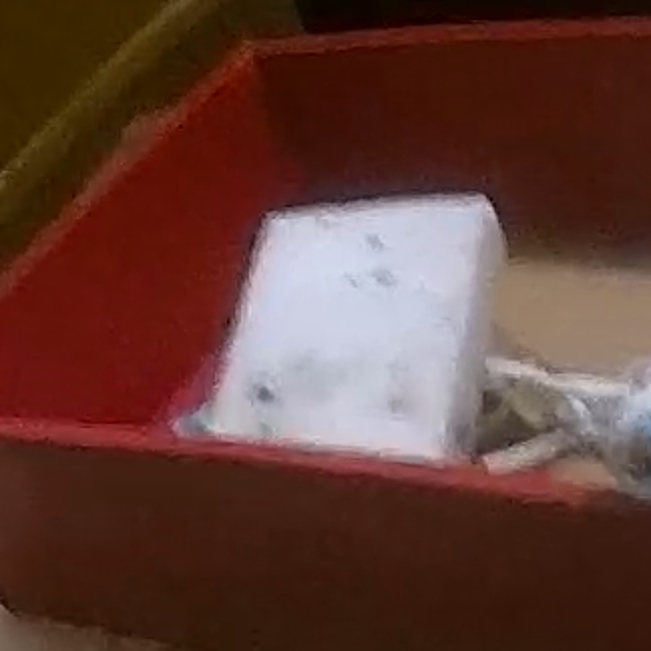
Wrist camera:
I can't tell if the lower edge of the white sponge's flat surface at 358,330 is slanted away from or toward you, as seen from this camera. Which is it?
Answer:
Toward me.
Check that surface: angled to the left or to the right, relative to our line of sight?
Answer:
To the left.
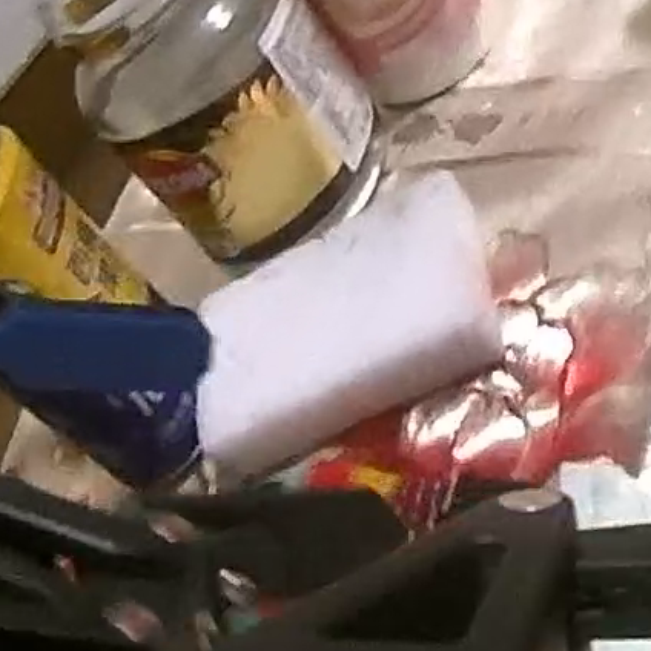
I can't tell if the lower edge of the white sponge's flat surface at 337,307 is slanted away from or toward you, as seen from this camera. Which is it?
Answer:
Toward me.
